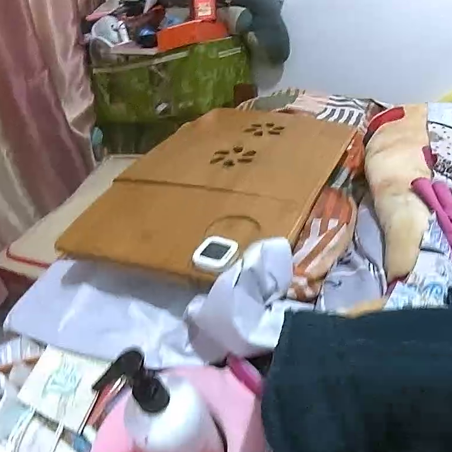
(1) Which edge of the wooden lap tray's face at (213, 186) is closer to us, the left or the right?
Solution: the right edge
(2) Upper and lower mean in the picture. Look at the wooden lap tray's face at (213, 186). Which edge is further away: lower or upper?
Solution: the upper edge
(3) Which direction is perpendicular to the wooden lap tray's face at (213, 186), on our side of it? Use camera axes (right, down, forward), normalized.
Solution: [-0.10, -0.79, -0.61]
